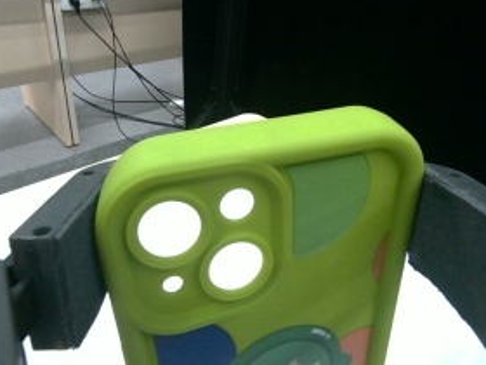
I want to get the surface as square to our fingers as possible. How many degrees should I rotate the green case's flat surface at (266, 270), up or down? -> turn it 1 degree up
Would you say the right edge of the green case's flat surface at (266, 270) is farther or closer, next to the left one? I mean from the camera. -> farther
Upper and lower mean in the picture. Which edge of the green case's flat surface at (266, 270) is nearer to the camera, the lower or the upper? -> upper
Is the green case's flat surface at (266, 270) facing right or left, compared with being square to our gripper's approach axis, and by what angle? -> 12 degrees right
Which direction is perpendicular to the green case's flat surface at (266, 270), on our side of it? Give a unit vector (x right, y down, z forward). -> x=0.22, y=0.39, z=-0.89
